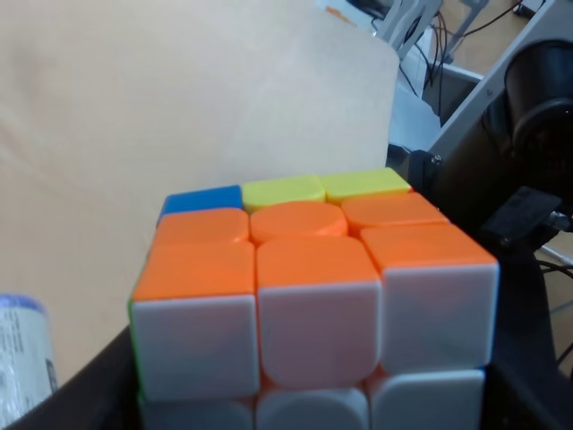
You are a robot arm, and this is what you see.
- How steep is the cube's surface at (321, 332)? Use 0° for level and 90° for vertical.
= 55 degrees
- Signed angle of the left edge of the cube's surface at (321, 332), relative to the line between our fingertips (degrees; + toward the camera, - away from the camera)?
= 2
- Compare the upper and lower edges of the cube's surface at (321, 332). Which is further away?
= Lower
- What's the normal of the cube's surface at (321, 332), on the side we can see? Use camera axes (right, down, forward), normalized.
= [0.05, 0.33, -0.94]
